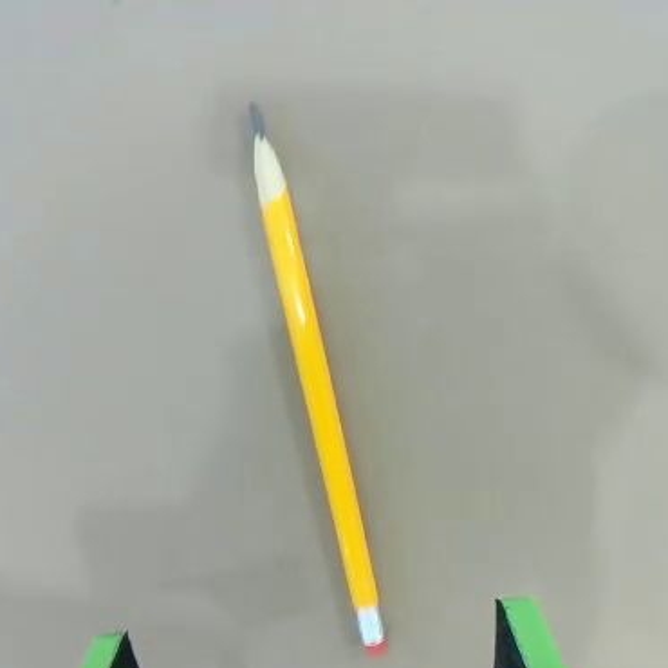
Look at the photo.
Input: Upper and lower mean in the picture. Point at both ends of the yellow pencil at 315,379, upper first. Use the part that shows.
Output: 251,105 and 376,653
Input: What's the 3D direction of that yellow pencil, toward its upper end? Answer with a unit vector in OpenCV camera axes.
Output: (-0.21, -0.97, -0.12)
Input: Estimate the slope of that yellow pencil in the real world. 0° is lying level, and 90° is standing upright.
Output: 1°.
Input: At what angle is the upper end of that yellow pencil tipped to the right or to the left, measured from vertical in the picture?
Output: Left by 13°.
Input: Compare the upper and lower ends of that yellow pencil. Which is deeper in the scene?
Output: Lower.
